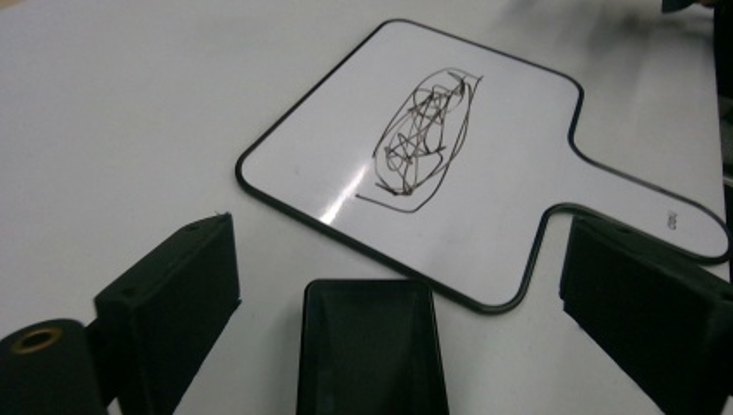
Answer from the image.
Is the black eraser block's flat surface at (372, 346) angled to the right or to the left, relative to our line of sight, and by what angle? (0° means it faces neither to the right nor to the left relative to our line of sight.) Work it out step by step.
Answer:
Normal (right, down, forward): x=0.07, y=-0.59, z=-0.81
Result: To the right by 5 deg.
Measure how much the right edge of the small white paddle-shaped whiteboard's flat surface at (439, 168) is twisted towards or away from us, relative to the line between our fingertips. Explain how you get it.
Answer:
Normal (right, down, forward): x=0.06, y=-0.58, z=-0.81
Line between the fingertips: x=1.00, y=0.00, z=0.00
Result: Away from us by 3 deg.
